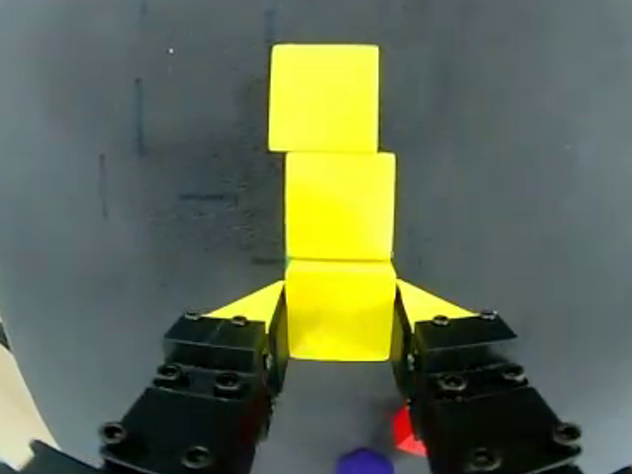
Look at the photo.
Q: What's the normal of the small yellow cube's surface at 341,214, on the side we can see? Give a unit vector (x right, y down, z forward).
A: (-0.10, 0.28, -0.95)
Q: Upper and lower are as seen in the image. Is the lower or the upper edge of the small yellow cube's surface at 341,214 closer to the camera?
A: upper
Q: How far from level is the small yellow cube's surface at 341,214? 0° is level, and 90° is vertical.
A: 2 degrees
